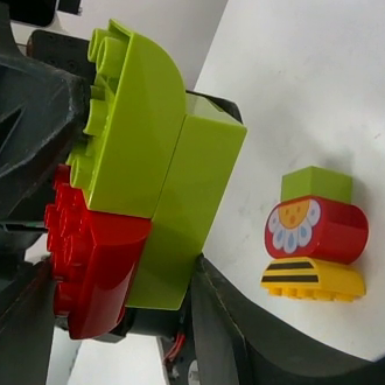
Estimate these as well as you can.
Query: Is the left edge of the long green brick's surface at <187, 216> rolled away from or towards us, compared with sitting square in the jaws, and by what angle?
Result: towards us by 11°
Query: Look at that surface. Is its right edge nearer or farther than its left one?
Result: farther
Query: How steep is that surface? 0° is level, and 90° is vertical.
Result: 89°
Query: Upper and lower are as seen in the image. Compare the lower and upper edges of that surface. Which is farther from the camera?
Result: the lower edge
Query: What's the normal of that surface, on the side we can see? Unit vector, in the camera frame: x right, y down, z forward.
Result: (0.29, 0.39, -0.87)
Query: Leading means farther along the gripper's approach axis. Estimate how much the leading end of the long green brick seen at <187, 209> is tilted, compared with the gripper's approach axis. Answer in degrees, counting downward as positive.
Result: -62
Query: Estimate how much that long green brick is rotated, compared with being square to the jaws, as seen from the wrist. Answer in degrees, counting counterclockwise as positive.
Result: -18
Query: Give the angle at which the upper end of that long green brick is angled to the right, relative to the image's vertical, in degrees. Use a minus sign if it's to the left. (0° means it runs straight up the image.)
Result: 18
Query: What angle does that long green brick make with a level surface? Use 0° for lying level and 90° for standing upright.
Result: 2°
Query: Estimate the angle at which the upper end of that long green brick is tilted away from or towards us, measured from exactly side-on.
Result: towards us by 21°
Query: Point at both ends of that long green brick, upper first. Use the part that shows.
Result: <221, 102> and <152, 313>
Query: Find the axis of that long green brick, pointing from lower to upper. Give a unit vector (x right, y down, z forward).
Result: (0.29, -0.91, -0.31)
